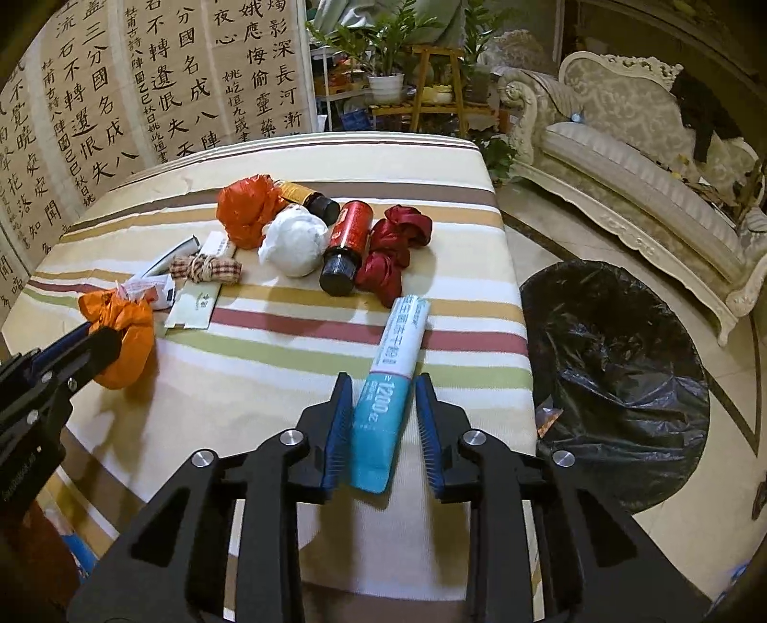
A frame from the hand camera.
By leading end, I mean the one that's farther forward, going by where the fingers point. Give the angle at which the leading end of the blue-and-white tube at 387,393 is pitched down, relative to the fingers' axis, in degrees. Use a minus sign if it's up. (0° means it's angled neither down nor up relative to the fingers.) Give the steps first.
Ends: upper 412,295; lower 360,489
Axis, lower to upper (right, down, forward): [0.25, -0.80, 0.55]
Fingers: [0.00, -0.26, 0.97]
Result: -40
